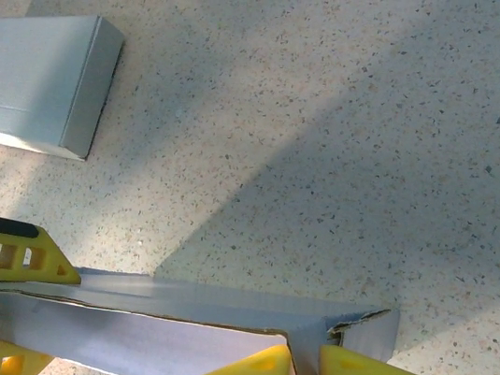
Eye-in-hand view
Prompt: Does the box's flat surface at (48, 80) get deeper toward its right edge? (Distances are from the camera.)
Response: no

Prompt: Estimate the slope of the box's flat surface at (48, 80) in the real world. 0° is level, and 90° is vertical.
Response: 1°

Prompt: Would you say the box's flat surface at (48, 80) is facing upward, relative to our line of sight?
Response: yes

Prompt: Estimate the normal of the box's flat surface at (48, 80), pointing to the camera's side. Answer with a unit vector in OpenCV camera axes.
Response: [-0.48, -0.24, -0.84]

